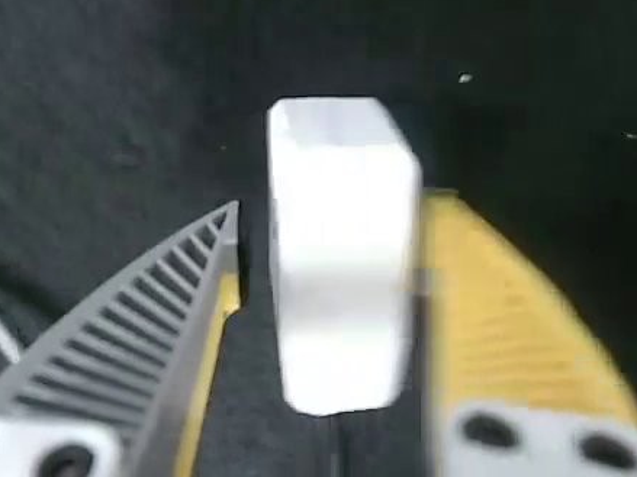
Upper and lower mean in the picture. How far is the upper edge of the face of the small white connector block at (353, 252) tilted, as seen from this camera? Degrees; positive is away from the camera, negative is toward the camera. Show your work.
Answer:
Normal (right, down, forward): (0.13, 0.49, -0.86)
Result: -31
